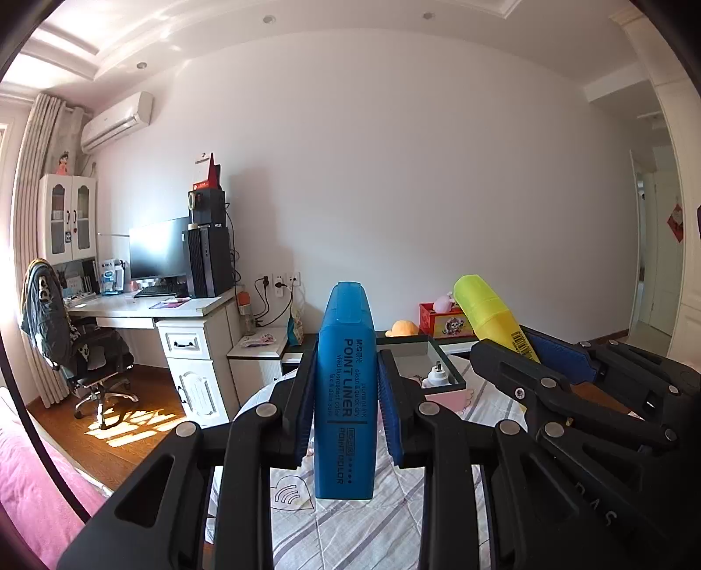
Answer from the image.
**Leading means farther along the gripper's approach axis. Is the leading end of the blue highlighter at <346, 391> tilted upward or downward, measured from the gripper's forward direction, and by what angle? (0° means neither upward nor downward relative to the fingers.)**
up by 43 degrees

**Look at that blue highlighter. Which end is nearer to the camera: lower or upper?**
lower

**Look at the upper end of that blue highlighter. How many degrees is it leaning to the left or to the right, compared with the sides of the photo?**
right by 2 degrees

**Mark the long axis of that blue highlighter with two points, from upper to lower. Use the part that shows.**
<350, 281> and <342, 500>

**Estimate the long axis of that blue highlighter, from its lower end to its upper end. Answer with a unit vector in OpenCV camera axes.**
x=0.03, y=-0.85, z=0.53

